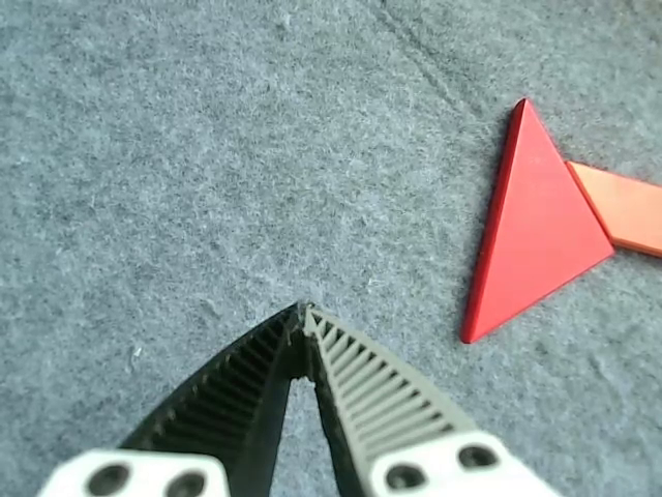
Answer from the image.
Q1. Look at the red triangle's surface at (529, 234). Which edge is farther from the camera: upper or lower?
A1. upper

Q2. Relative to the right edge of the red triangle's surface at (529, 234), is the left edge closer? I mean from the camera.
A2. yes

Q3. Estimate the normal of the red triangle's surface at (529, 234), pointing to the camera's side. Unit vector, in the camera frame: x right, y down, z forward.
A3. [0.12, -0.12, -0.99]

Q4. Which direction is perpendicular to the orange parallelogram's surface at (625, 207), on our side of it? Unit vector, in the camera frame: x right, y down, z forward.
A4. [0.13, -0.12, -0.98]

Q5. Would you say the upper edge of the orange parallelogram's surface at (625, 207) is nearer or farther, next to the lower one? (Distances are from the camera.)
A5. farther

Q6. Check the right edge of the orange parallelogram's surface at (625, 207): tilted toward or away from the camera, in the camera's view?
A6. away

